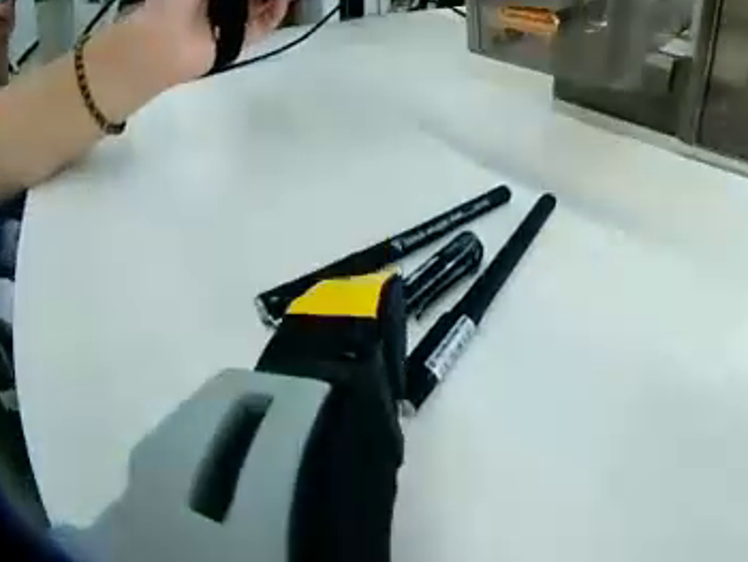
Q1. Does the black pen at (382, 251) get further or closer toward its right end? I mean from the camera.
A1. Further

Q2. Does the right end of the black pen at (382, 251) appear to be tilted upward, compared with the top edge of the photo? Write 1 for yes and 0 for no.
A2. 1

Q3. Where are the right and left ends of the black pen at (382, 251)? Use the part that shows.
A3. (510, 192) and (255, 305)

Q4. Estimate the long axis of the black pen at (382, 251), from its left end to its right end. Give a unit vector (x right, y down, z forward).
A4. (0.84, -0.42, 0.33)

